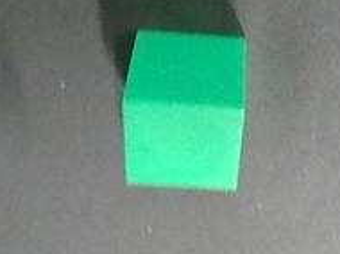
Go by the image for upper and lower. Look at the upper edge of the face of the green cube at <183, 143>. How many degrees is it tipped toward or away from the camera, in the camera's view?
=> 43° toward the camera
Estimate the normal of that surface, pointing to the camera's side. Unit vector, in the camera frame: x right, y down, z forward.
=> x=-0.12, y=0.66, z=-0.74
